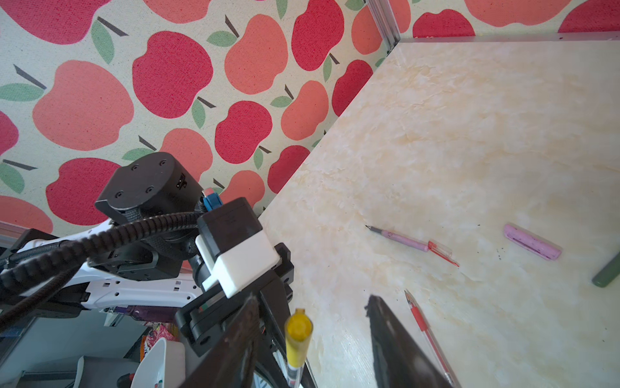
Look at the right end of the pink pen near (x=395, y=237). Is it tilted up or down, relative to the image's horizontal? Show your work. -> Ends: right (x=428, y=249); left (x=365, y=226)
Result: down
